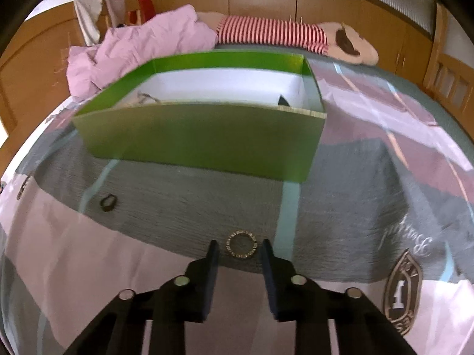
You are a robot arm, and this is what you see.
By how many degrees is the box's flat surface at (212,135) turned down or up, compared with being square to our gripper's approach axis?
Down by 42°
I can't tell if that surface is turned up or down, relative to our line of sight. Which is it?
Down
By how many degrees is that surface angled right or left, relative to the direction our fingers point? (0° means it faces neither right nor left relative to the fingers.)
Left by 16°
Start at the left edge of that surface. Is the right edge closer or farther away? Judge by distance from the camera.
Closer
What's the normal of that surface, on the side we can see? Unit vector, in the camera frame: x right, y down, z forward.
(-0.22, 0.76, -0.62)
